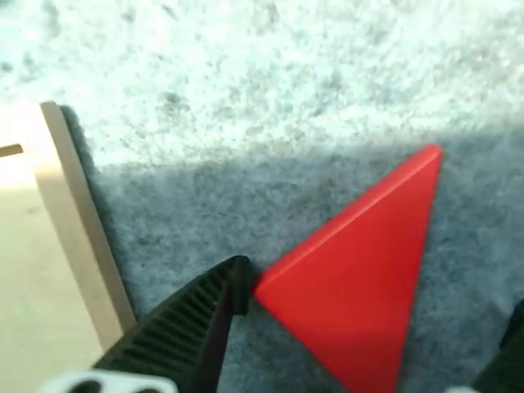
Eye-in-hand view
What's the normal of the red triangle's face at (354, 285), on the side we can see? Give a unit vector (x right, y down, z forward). (-0.08, 0.31, -0.95)
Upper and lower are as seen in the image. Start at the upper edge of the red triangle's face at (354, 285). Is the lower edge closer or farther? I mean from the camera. farther
